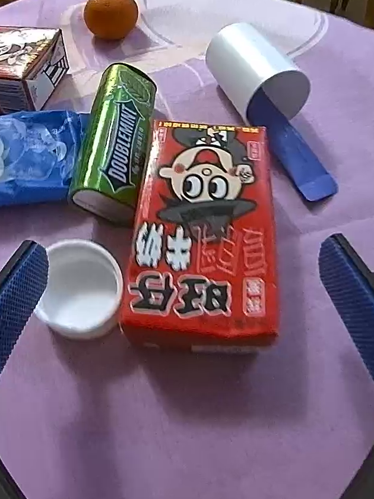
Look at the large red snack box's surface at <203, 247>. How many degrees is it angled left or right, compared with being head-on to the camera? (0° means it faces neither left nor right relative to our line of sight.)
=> 5° right
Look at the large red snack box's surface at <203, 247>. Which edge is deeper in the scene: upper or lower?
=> upper
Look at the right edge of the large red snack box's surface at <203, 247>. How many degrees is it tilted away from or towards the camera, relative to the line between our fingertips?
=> 1° away
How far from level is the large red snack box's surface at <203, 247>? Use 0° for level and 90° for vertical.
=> 3°
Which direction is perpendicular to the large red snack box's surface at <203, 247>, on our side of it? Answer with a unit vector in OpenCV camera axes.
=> [0.04, -0.39, -0.92]
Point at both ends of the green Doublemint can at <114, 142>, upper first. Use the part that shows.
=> <133, 65> and <97, 219>
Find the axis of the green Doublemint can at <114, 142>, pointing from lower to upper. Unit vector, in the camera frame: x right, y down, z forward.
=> [0.07, -0.93, 0.37]
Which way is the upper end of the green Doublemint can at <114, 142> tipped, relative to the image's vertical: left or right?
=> right
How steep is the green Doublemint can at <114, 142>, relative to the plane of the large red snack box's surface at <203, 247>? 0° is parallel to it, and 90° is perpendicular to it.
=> 2°
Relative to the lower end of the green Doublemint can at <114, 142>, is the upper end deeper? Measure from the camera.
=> yes
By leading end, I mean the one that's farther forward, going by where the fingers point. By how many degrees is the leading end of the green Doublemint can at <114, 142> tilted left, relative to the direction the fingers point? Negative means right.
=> -5
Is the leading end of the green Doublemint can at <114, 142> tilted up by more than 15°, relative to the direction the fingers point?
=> yes
